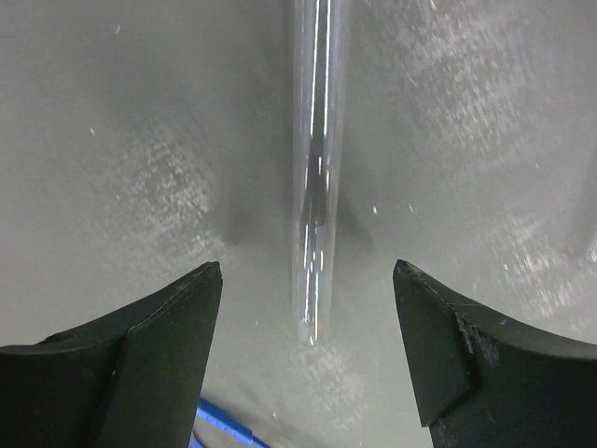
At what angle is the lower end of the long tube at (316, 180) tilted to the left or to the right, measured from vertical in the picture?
3° to the left.

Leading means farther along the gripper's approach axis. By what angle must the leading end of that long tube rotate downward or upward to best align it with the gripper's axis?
Turn it 67° downward.

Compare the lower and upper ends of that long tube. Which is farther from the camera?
The lower end.

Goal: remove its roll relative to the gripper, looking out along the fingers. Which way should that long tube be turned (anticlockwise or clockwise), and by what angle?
Turn it 3° anticlockwise.

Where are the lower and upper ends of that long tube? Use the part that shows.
(309, 343) and (324, 0)

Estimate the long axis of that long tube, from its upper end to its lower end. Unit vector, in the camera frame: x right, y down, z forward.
(-0.02, 0.89, 0.45)

